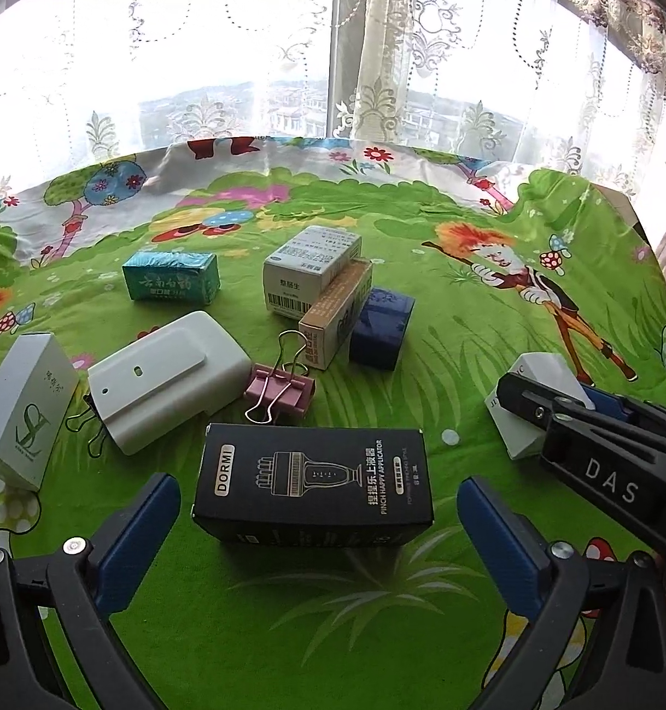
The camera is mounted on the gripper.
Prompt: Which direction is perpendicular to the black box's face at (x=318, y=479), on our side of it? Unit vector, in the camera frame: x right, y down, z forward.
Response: x=0.08, y=-0.65, z=-0.75

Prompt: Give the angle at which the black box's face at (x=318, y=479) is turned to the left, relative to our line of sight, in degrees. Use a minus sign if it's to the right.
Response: -3

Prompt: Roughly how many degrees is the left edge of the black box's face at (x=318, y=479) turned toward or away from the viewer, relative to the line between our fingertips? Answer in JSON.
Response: {"direction": "toward", "degrees": 1}

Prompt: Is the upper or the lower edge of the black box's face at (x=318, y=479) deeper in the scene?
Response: upper

